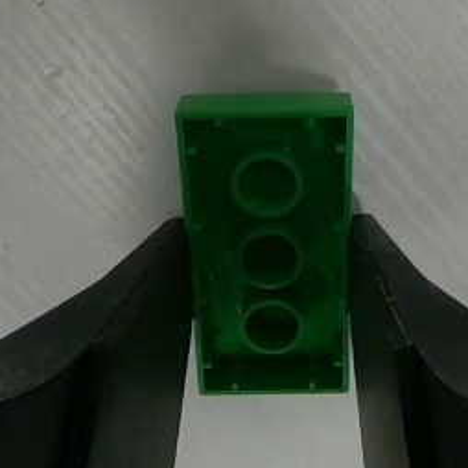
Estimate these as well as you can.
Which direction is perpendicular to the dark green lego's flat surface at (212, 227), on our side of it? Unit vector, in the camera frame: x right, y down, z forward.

x=-0.05, y=0.49, z=-0.87

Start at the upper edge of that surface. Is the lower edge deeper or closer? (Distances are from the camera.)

Deeper

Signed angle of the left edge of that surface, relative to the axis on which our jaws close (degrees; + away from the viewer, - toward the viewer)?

-1

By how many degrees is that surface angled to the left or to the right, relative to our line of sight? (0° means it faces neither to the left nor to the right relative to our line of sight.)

5° to the left

